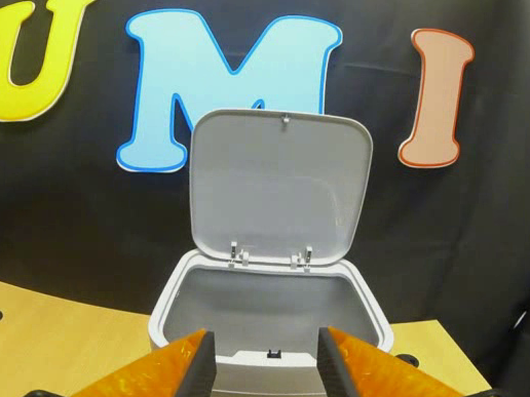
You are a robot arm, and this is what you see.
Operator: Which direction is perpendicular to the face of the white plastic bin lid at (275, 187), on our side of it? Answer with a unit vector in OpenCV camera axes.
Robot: x=-0.03, y=0.39, z=-0.92
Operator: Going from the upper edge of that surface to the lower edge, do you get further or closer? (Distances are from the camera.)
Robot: further
